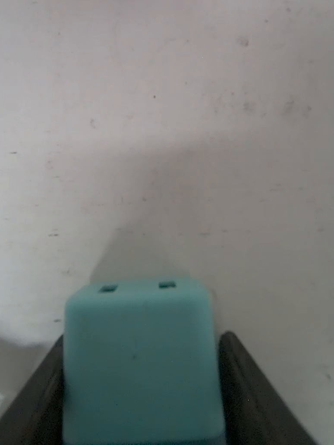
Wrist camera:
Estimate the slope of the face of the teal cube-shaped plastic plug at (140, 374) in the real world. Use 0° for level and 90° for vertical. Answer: 4 deg
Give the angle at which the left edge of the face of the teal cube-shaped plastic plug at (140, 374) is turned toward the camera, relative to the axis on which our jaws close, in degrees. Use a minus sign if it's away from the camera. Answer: -1
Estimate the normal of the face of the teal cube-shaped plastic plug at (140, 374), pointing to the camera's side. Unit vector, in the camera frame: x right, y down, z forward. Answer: (0.06, -0.06, -1.00)
